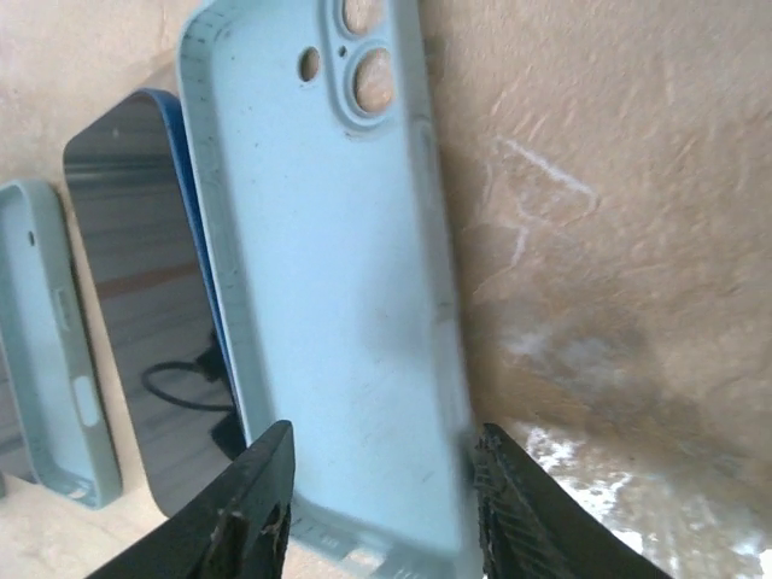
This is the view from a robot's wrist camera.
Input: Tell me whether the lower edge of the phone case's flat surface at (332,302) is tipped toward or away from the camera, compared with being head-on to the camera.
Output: away from the camera
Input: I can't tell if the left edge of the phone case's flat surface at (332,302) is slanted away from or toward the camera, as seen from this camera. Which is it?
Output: away from the camera
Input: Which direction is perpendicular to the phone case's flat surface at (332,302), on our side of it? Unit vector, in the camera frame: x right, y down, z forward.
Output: (-0.56, 0.15, -0.82)
